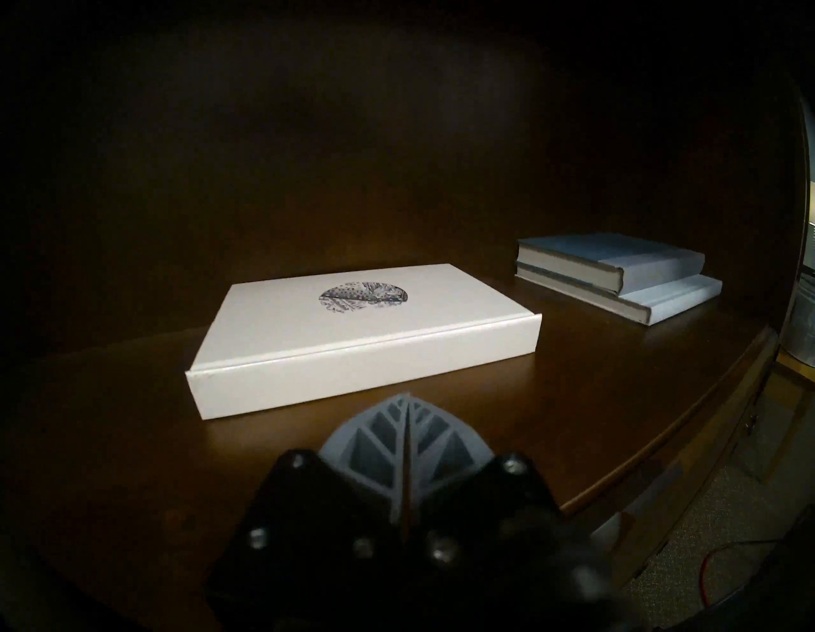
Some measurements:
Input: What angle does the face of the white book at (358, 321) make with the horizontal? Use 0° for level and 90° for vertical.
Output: 1°.
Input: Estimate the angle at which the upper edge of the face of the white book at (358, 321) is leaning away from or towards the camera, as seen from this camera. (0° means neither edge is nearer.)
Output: 66° away.
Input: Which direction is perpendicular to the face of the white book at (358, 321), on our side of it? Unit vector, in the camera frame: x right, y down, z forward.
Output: [-0.01, -0.92, -0.39]
